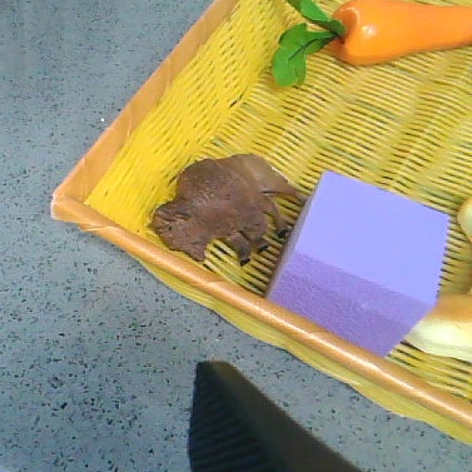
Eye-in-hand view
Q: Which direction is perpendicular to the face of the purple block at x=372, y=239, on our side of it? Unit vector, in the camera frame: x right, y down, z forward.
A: [0.24, -0.62, -0.75]
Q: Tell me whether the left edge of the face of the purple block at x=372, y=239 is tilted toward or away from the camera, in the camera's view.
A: Toward.
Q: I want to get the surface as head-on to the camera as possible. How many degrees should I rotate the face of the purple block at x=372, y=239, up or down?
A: Turn it down by 41 degrees.
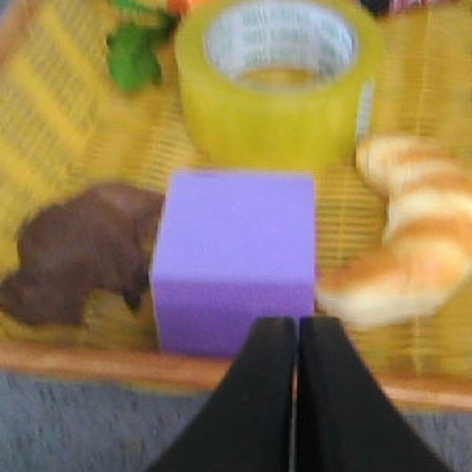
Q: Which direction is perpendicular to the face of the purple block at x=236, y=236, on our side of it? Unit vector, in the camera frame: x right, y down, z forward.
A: [-0.06, -0.69, -0.72]
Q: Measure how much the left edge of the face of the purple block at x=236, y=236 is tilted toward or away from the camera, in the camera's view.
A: Away by 5 degrees.
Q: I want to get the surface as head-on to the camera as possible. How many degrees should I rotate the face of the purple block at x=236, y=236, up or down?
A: Turn it down by 44 degrees.
